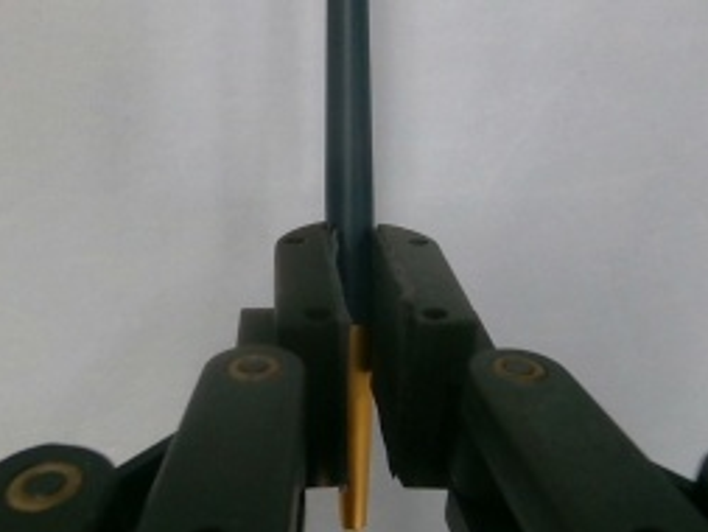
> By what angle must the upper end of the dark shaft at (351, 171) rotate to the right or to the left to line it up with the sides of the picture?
Turn it 2 degrees right
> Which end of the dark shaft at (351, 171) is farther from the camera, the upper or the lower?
Upper
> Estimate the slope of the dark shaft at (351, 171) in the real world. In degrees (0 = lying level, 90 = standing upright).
9 degrees
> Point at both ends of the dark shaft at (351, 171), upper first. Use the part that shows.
(345, 0) and (356, 323)
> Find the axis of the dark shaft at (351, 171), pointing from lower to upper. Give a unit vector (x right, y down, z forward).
[-0.04, -0.97, 0.25]
